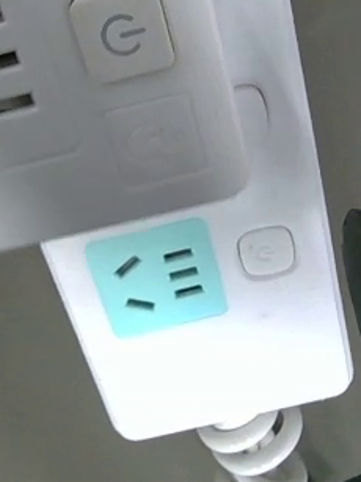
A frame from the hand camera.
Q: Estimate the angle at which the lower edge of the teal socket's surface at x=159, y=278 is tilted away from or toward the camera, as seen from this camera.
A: away from the camera by 38°
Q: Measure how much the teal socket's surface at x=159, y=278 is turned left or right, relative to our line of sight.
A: right by 3°
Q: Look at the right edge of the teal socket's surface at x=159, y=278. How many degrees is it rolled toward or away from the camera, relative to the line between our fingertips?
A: away from the camera by 3°
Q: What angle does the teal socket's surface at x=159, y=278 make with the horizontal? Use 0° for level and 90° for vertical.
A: 1°
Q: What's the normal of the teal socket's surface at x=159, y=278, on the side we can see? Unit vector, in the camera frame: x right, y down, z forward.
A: x=0.07, y=0.56, z=-0.82
